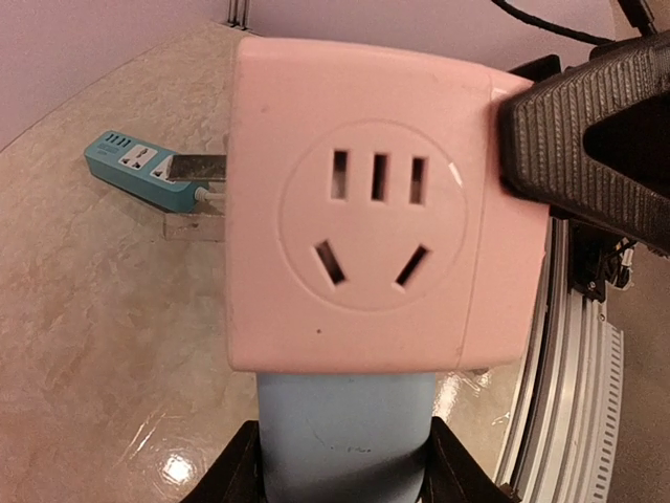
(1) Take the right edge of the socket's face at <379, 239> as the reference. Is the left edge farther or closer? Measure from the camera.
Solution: closer
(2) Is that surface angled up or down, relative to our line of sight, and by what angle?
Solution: down by 9°
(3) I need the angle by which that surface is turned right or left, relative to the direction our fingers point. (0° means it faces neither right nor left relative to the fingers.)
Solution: right by 5°
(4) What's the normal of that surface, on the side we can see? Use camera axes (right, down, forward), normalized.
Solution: (0.07, 0.19, -0.98)
